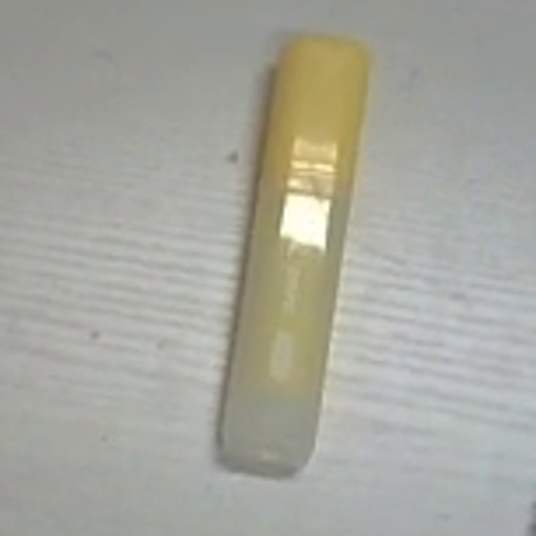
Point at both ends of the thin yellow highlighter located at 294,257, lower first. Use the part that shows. 264,474 and 324,36
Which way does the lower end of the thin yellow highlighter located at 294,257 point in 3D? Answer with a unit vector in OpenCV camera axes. x=-0.12, y=0.96, z=-0.25
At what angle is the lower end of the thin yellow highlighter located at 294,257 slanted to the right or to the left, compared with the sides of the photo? left by 8 deg
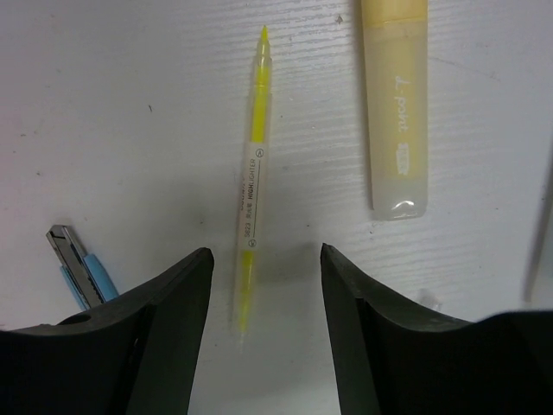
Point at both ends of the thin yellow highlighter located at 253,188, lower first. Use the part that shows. 240,342 and 268,27
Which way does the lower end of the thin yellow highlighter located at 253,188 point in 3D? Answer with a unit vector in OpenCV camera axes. x=-0.10, y=0.96, z=0.25
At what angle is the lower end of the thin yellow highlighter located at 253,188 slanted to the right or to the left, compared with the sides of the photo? left by 5 deg
